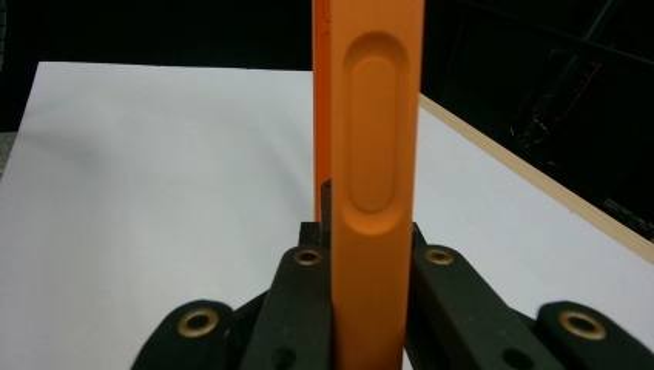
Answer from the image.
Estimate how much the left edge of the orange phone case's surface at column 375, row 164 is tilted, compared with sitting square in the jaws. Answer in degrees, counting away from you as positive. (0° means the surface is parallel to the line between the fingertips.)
2
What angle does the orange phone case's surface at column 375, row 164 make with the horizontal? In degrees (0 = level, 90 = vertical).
71 degrees
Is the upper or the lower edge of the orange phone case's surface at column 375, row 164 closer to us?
upper
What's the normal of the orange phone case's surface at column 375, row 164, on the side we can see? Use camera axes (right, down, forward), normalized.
[-0.03, 0.28, -0.96]
